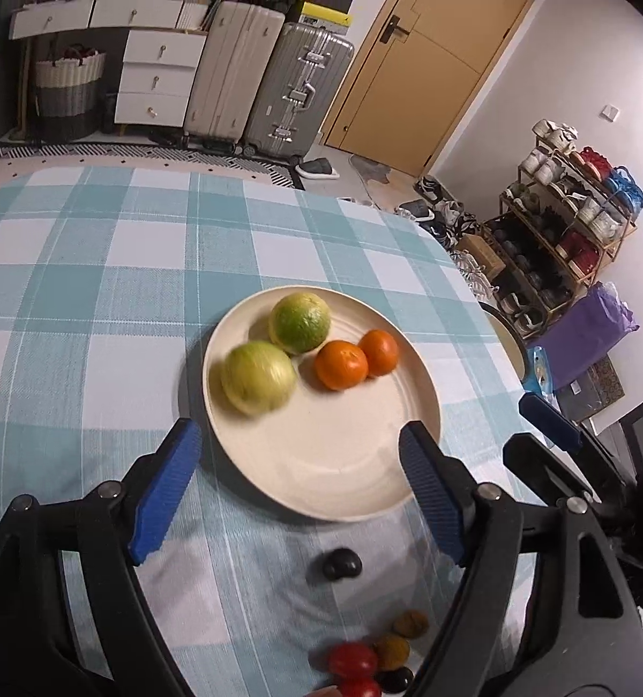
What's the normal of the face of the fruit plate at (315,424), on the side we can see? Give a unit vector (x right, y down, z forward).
[0.41, -0.49, -0.77]

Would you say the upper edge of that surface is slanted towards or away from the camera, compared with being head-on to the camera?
away from the camera

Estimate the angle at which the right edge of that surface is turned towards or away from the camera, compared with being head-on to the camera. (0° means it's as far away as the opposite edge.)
25° away from the camera

